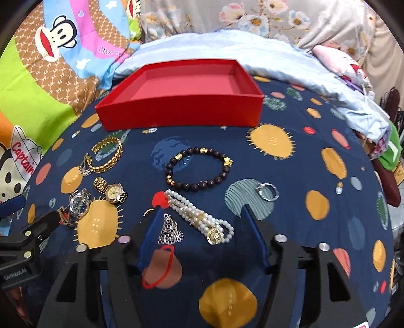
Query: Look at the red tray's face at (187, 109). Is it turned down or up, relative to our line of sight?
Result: Down.
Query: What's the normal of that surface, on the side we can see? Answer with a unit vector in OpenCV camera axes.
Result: [-0.03, 0.77, -0.64]
